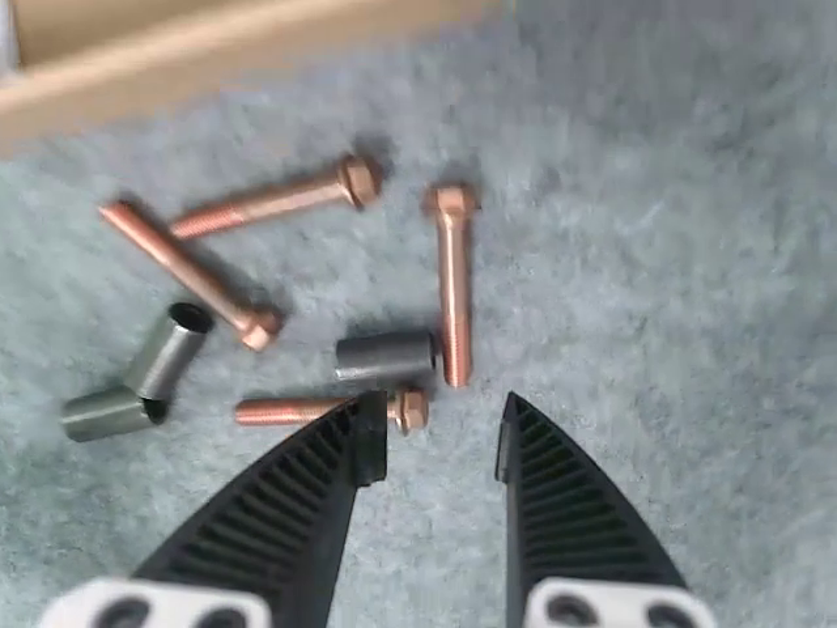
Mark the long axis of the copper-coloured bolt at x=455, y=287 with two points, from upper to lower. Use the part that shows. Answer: x=452, y=185 and x=458, y=386
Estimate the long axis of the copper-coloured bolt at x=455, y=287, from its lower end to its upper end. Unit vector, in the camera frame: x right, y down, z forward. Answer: (-0.05, -0.93, -0.37)
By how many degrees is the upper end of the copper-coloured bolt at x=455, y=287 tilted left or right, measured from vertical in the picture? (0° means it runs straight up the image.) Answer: 2 deg left
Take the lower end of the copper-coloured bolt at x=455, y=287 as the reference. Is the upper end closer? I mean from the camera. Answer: Yes
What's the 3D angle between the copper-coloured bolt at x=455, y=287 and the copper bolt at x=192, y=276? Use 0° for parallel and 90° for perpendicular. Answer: 49 deg
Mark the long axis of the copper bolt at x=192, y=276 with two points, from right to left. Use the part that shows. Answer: x=270, y=341 and x=105, y=202
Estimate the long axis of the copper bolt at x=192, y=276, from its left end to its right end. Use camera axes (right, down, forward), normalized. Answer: (0.76, 0.65, 0.04)
